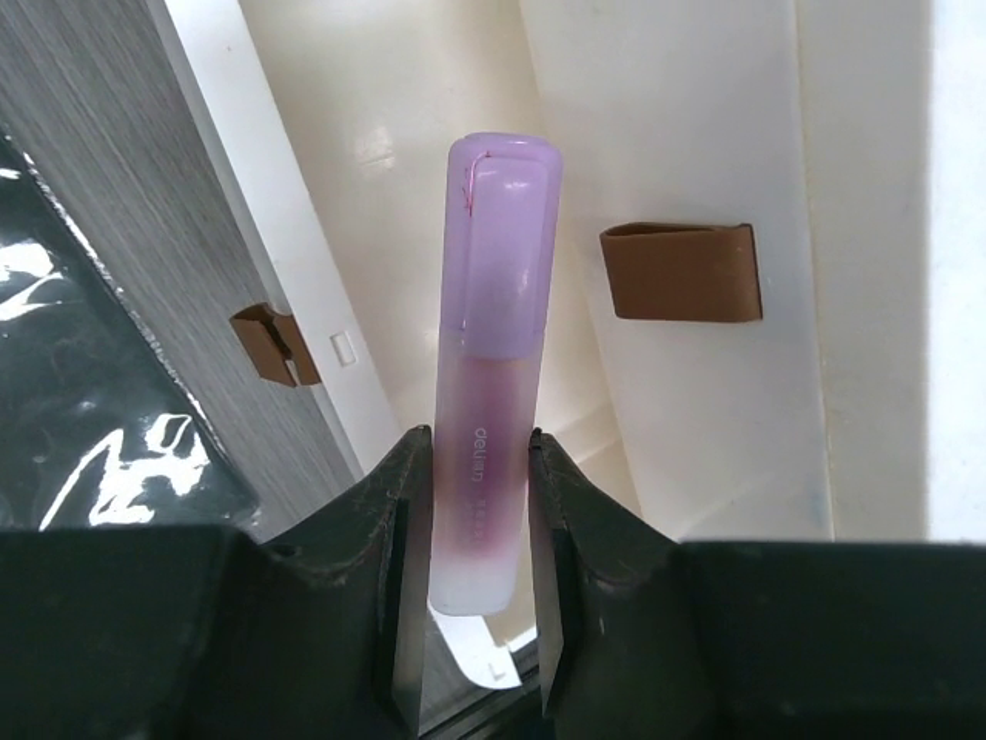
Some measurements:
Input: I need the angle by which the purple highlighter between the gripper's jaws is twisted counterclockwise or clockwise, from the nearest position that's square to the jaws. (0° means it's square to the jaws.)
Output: 5° clockwise
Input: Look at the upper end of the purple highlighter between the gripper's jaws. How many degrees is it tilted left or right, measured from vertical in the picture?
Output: 4° right
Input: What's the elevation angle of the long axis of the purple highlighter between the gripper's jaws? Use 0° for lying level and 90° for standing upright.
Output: 6°
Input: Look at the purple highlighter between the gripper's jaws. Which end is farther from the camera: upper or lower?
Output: The lower end
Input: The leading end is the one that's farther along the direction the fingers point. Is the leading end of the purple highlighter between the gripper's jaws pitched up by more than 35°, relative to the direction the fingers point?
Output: Yes
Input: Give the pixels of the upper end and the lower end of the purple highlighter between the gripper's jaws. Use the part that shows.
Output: column 508, row 134 and column 470, row 616
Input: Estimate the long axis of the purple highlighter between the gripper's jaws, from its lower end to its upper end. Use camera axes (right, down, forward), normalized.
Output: [0.08, -0.94, -0.33]
